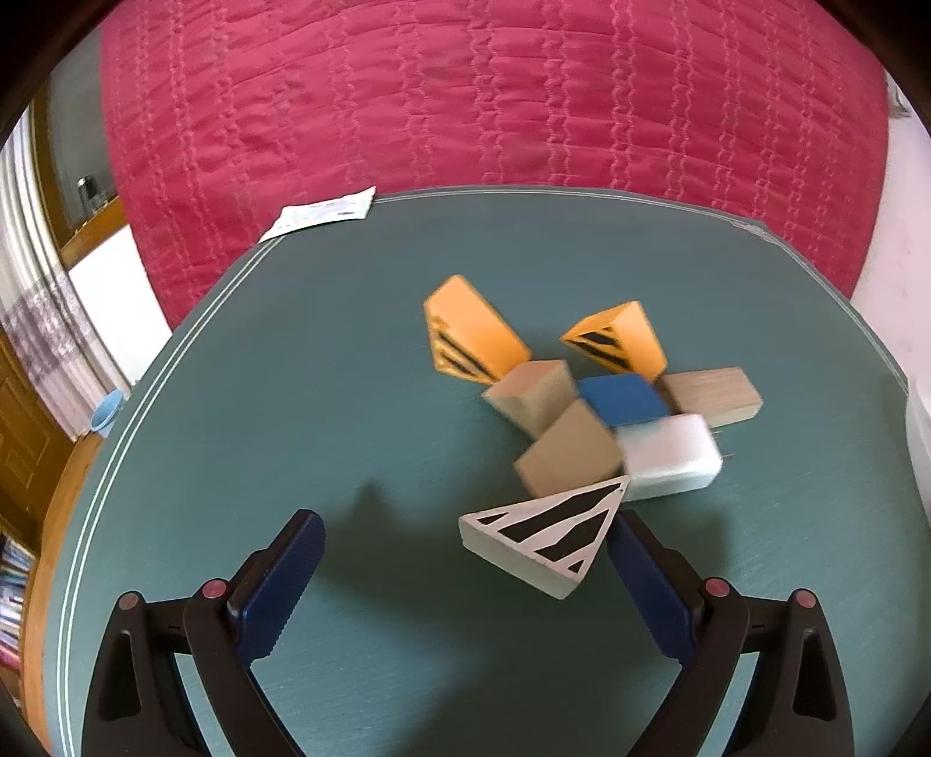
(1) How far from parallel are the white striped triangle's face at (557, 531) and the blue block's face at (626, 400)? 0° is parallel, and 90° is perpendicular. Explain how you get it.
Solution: Normal (right, down, forward): (-0.03, -0.91, -0.42)
Other normal: (-0.05, -0.66, -0.75)
Result: 24°
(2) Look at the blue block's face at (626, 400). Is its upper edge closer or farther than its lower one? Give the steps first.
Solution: Normal (right, down, forward): (-0.05, -0.66, -0.75)
Result: Farther
